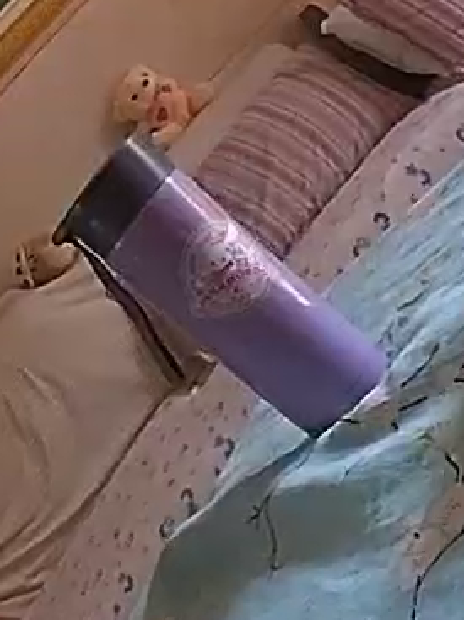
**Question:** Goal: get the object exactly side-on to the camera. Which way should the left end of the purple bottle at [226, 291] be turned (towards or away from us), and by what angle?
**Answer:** turn it away from us by 3°

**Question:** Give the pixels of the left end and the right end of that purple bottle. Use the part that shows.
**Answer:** [95, 173] and [363, 405]

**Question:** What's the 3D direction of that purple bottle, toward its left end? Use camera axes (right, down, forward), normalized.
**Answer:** (-0.78, -0.62, -0.07)

